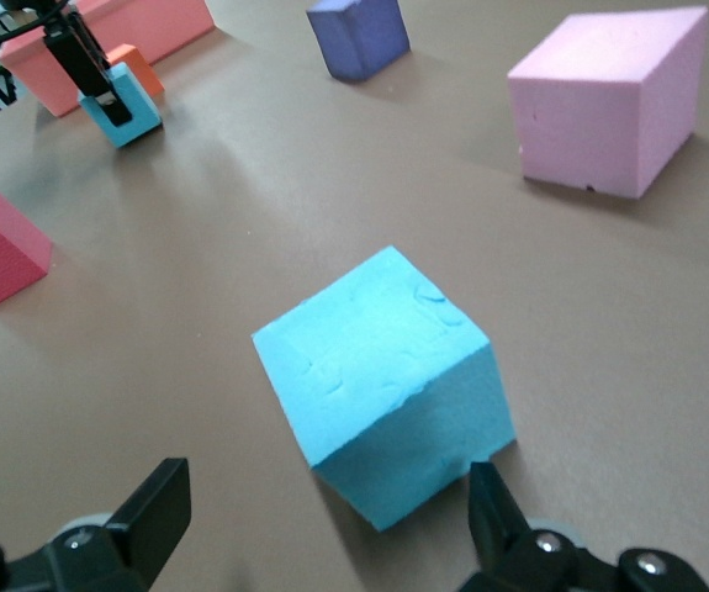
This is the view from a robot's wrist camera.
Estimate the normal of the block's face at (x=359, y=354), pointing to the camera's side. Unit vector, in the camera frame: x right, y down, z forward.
x=-0.37, y=-0.63, z=-0.69

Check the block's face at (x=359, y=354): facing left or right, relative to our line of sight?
Left.

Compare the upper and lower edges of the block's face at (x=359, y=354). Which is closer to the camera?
The lower edge.

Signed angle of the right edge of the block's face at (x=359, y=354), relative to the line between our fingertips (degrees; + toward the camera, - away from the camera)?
20

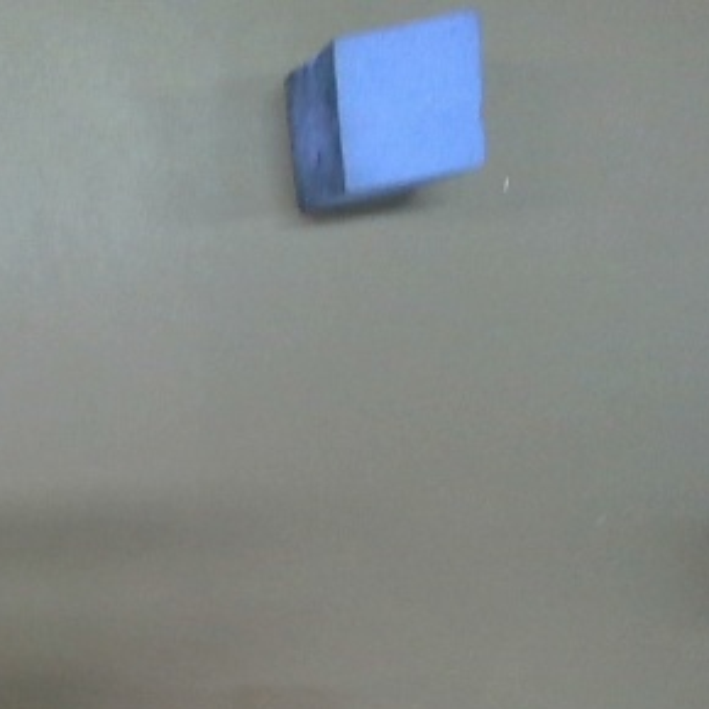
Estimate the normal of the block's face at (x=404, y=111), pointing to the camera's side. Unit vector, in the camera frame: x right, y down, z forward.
x=0.29, y=0.04, z=-0.96

